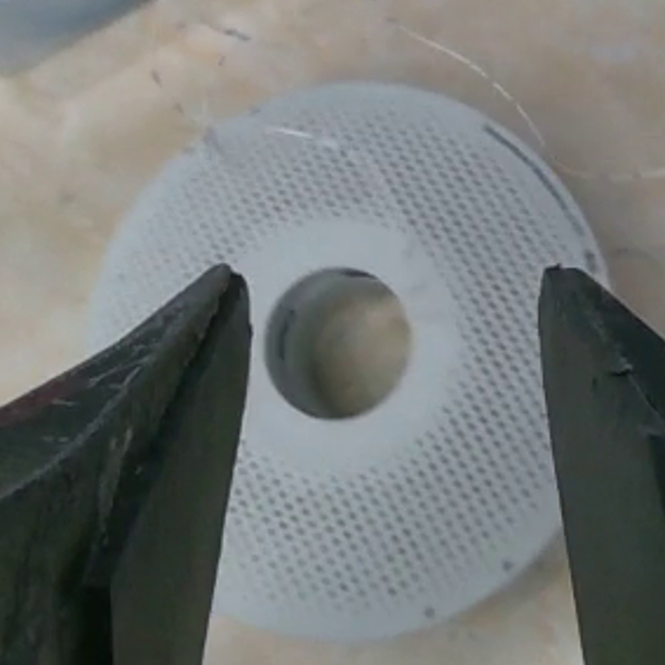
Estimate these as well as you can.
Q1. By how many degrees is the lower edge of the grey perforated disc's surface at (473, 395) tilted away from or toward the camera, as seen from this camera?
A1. 4 deg toward.

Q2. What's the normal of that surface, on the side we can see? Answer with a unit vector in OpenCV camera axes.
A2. [-0.26, -0.12, -0.96]

